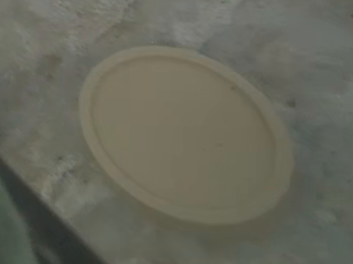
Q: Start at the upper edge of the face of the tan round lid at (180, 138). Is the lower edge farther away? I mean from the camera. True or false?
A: False.
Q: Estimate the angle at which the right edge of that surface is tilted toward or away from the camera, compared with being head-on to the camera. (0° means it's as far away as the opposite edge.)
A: Toward by 1°.
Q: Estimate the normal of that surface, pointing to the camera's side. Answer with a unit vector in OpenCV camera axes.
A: x=-0.03, y=-0.22, z=-0.97
